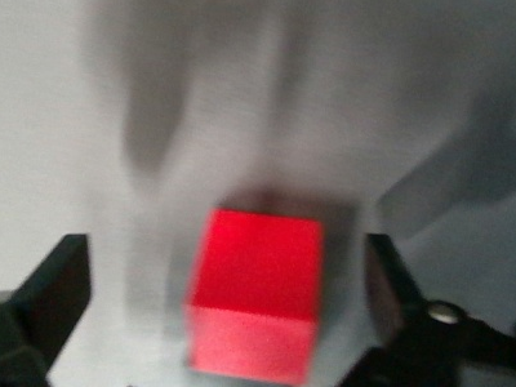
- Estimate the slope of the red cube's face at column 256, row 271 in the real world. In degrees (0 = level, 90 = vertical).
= 88°
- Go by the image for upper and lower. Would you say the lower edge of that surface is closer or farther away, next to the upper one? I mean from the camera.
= Closer
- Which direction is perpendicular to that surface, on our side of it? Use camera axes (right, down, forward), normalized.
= x=0.01, y=-0.69, z=-0.73
